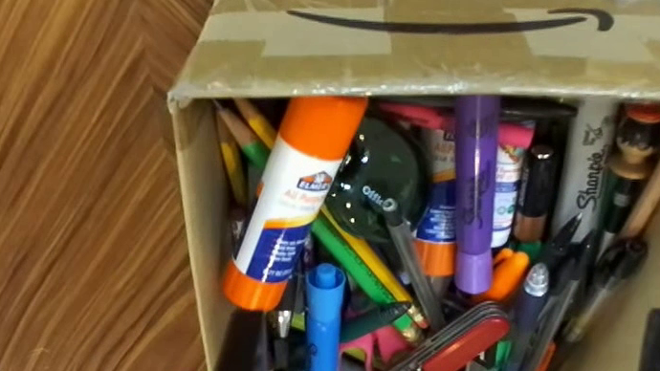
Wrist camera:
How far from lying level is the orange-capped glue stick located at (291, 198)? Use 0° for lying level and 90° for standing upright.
6°
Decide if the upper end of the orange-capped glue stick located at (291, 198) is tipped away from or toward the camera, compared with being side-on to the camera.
toward
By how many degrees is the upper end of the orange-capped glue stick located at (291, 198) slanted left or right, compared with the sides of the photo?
right by 22°
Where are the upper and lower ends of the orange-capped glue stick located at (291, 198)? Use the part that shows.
(336, 84) and (246, 310)
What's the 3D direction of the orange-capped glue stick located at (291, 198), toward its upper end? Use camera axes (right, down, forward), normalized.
[0.36, -0.83, -0.42]
